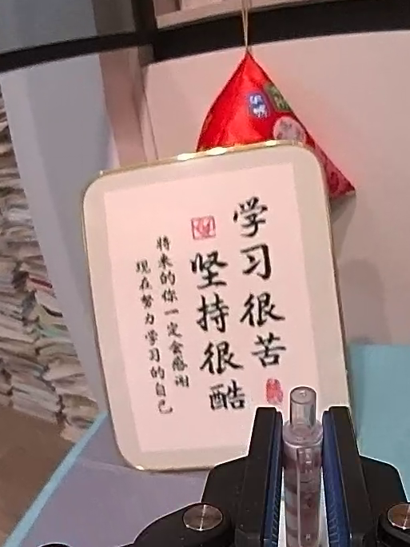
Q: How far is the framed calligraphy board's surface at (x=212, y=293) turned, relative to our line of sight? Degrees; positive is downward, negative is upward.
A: 3
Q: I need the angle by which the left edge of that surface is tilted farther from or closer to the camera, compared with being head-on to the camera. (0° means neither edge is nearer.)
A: Farther by 10 degrees
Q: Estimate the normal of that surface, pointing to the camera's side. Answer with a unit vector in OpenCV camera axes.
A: (-0.20, 0.00, -0.98)
